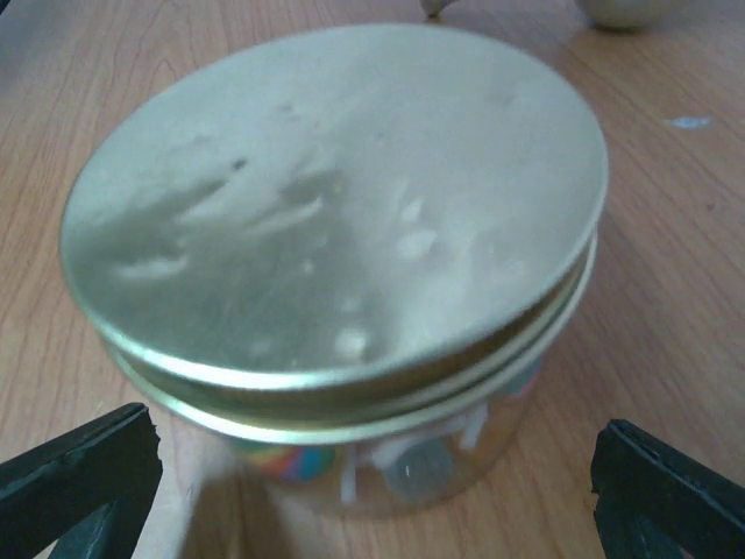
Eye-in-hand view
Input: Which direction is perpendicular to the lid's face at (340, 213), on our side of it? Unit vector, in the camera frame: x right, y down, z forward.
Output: [-0.11, -0.61, -0.79]
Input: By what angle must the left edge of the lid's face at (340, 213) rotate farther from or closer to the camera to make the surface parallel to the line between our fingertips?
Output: turn it closer to the camera by 6°
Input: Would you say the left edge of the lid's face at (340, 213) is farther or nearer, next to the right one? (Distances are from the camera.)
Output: farther
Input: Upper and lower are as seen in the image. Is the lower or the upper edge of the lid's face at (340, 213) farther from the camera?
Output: the upper edge
